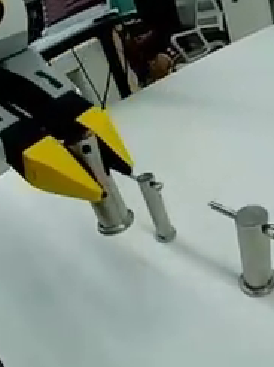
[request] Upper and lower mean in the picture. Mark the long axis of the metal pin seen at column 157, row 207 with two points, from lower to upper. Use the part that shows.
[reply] column 168, row 241 and column 145, row 173
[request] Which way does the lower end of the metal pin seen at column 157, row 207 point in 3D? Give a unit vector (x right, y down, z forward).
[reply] x=0.29, y=0.79, z=0.54
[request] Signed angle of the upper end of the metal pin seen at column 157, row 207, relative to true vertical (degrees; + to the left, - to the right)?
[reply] -1
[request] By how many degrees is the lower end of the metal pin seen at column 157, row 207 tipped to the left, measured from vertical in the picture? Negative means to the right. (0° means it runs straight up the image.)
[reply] -19
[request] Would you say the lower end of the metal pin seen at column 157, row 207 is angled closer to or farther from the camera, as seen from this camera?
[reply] farther
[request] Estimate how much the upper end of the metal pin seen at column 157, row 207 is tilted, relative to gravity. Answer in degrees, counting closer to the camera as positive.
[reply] 1
